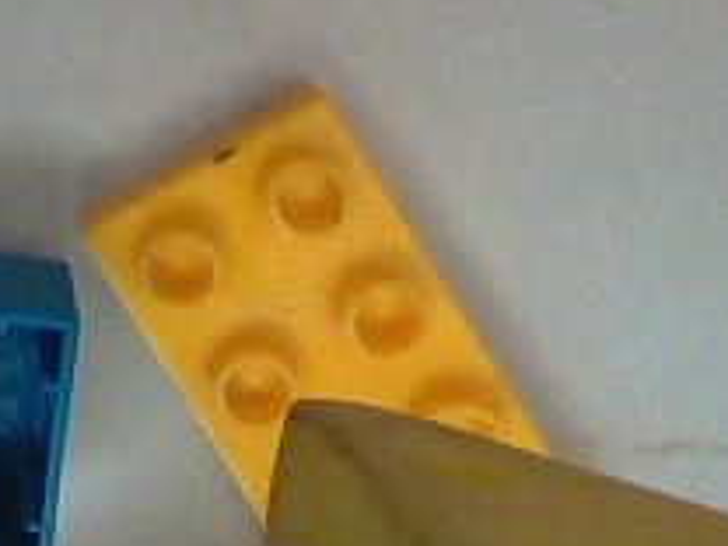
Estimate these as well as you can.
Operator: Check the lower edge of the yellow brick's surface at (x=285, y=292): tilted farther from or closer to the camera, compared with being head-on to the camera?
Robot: Farther from the camera.
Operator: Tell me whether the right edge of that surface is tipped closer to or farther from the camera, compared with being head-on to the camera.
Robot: Farther from the camera.
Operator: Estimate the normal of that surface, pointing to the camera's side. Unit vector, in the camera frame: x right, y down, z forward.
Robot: [0.23, 0.28, -0.93]
